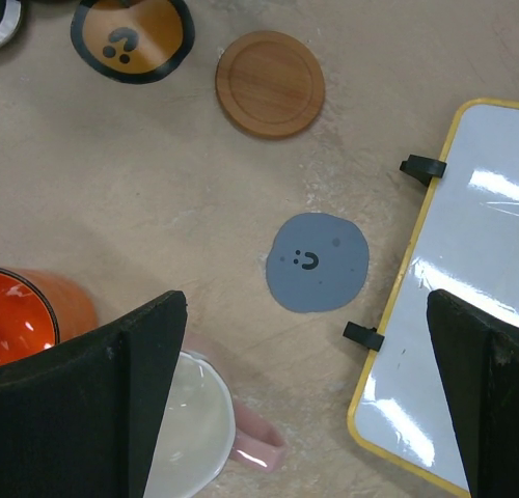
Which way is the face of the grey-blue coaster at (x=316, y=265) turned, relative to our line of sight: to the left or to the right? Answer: right
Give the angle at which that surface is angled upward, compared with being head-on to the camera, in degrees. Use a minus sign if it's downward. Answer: 1
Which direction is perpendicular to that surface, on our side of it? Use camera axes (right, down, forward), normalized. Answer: [0.09, -0.06, -0.99]
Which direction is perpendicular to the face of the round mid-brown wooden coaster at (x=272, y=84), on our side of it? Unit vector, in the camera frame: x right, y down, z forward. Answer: [0.10, -0.06, -0.99]
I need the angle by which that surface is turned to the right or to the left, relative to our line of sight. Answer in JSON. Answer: {"direction": "right", "degrees": 9}
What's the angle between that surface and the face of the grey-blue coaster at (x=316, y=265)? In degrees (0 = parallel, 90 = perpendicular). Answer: 1°
